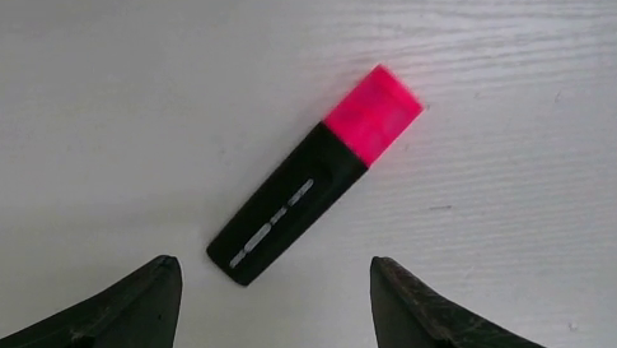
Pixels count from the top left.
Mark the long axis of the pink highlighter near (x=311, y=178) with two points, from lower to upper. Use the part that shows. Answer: (x=223, y=270) and (x=401, y=83)
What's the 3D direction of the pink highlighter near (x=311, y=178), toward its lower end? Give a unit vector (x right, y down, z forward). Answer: [-0.69, 0.72, 0.08]
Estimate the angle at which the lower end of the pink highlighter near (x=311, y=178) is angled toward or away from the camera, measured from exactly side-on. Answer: 5° away
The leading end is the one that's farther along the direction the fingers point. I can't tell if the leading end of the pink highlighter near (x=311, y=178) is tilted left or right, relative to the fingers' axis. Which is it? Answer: Right
